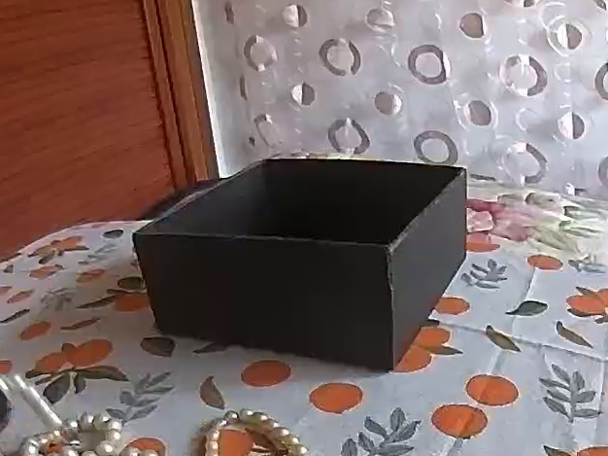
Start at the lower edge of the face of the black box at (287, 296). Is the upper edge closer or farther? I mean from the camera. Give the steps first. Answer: Normal (right, down, forward): (-0.45, 0.37, -0.82)
Result: closer
